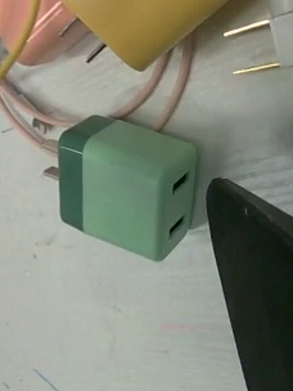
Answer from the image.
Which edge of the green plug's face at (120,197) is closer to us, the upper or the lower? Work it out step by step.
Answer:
Normal (right, down, forward): (-0.50, 0.41, -0.76)
Result: Upper
